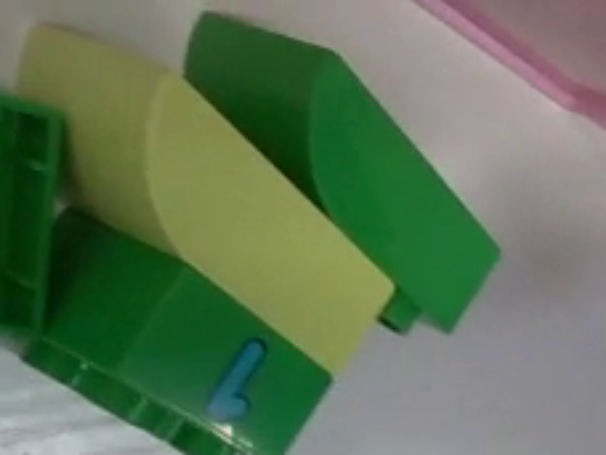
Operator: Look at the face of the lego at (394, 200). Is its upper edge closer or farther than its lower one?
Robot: closer
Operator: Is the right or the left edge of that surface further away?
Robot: the right edge
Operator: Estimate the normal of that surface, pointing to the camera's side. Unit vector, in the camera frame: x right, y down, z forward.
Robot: [0.58, 0.20, -0.79]
